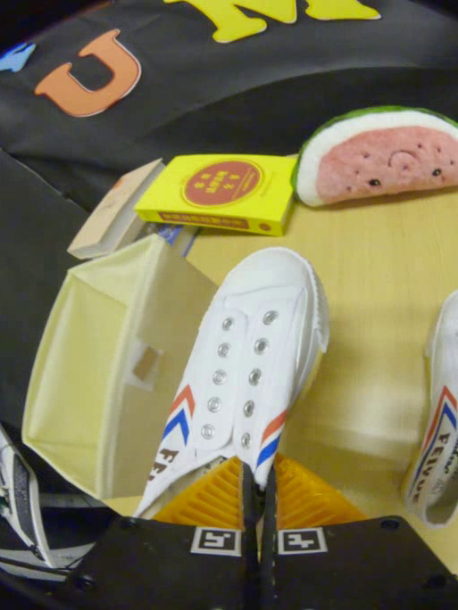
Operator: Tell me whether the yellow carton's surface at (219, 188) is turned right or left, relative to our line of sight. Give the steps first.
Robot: Normal (right, down, forward): x=-0.25, y=-0.35, z=-0.90
Result: left
